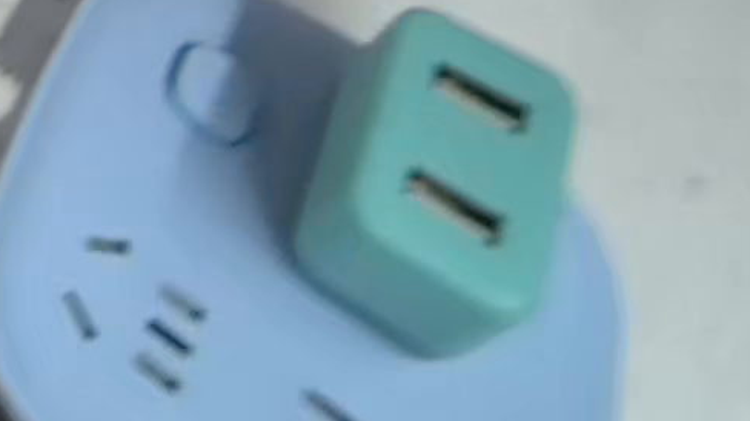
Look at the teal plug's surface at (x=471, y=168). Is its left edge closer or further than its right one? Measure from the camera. Closer
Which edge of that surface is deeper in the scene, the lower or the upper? Upper
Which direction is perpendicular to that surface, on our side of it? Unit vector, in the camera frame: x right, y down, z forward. (0.26, -0.21, -0.94)
